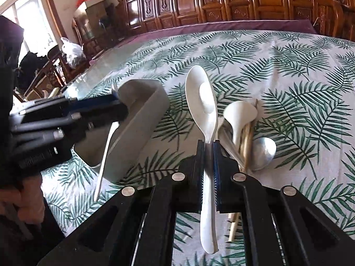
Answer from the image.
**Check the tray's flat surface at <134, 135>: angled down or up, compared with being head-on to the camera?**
Down.

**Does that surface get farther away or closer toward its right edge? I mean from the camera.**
Farther away.

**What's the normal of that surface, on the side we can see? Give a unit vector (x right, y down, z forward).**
[0.83, 0.19, -0.52]

